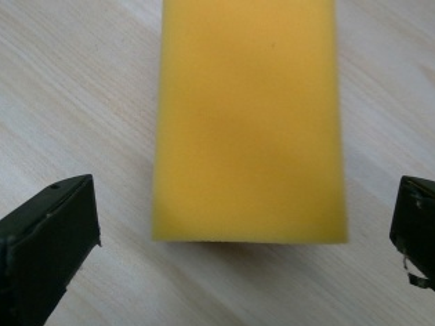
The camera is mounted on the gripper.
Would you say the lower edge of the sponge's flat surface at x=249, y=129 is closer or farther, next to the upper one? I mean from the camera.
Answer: Closer
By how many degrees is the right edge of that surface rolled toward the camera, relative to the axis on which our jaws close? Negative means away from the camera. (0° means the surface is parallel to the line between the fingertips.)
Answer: 0
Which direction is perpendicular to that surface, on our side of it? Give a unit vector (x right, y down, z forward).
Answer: (0.01, -0.19, -0.98)
